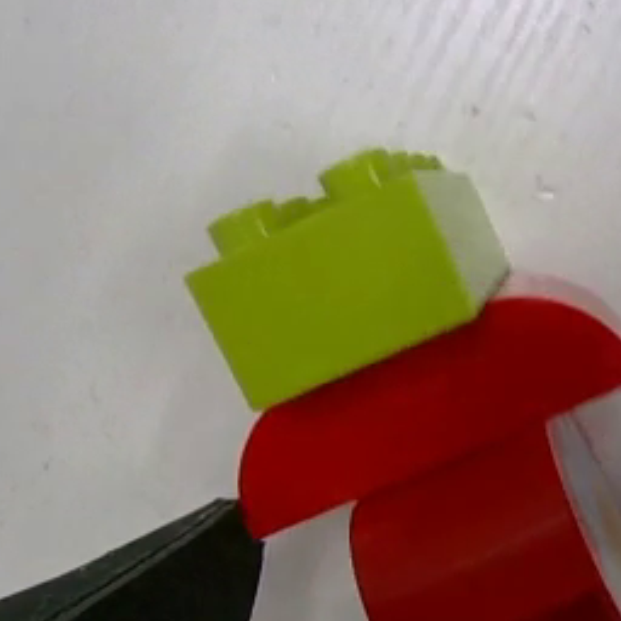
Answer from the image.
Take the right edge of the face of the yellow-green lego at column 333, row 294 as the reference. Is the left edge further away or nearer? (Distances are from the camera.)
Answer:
Further away.
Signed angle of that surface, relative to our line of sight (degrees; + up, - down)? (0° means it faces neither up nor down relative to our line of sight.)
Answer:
-8
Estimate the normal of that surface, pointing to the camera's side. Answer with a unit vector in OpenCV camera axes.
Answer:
x=-0.24, y=0.15, z=-0.96
